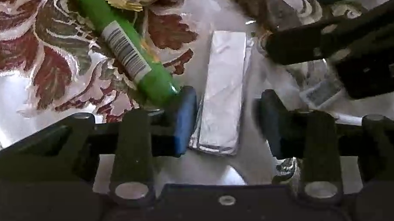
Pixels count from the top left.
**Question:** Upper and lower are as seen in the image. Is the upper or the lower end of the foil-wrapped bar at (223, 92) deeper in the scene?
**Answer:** The upper end.

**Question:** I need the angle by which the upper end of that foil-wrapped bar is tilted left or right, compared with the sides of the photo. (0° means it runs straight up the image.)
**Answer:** Right by 10 deg.

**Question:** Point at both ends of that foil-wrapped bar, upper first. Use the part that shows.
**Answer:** (234, 30) and (211, 154)

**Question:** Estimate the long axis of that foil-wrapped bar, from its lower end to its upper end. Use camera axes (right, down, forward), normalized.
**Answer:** [0.20, -0.89, 0.41]

